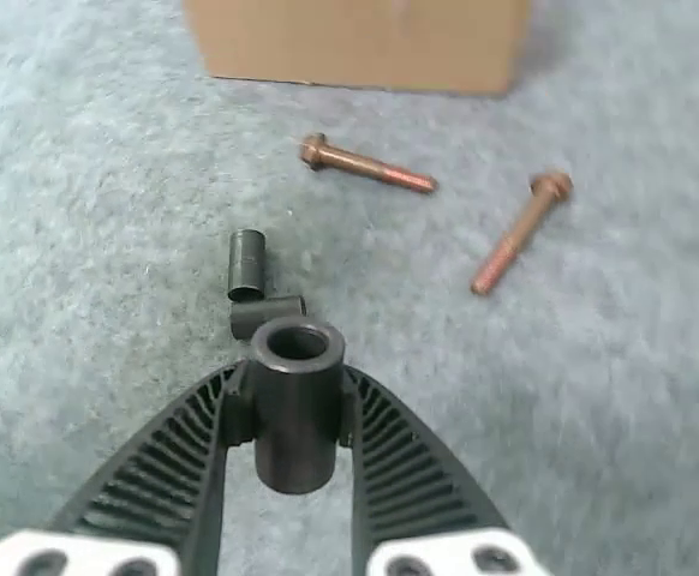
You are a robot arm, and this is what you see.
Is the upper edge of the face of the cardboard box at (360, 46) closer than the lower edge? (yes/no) yes
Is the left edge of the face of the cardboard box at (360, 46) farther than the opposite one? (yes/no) yes
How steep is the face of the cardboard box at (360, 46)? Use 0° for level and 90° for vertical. 89°
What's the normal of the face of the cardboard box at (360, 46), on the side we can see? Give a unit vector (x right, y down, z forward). (-0.22, 0.88, -0.42)
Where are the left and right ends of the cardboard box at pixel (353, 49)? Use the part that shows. (187, 45) and (522, 53)
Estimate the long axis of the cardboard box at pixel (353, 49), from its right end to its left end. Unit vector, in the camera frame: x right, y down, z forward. (-0.97, -0.14, 0.21)
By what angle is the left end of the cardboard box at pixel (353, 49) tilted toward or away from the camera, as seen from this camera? 15° away from the camera
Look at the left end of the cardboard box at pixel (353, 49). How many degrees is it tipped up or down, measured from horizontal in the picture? 1° up
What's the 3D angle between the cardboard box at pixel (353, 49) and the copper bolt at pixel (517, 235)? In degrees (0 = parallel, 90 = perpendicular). 66°
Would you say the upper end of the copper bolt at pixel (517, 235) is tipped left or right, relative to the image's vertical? right
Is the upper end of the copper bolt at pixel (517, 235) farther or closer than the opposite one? farther
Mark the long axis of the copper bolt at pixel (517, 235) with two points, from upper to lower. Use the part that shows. (562, 172) and (476, 294)
